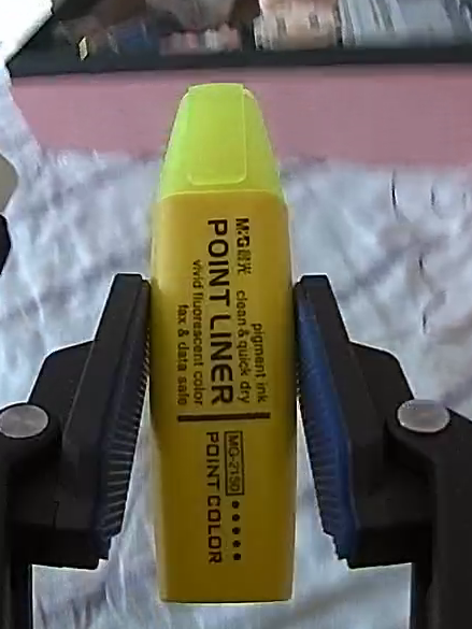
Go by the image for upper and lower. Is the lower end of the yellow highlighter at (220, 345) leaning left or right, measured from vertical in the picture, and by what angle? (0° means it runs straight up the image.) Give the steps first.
Ends: lower (225, 602); upper (216, 84)
Result: right by 1°

